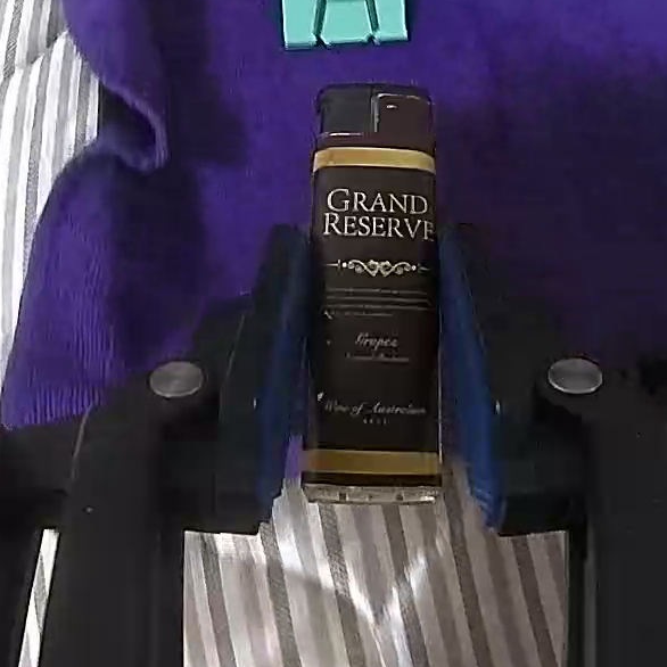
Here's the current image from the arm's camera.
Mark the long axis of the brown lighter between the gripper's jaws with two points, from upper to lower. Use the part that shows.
column 371, row 84 and column 369, row 491
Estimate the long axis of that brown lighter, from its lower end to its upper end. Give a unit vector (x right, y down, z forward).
(0.02, -0.99, 0.16)
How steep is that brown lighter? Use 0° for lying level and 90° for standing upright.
5 deg
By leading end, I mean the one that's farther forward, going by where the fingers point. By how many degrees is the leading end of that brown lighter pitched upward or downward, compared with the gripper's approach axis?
43 deg upward
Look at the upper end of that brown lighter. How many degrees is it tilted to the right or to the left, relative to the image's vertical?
0 deg
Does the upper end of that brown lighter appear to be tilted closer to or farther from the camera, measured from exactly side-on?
Farther from the camera
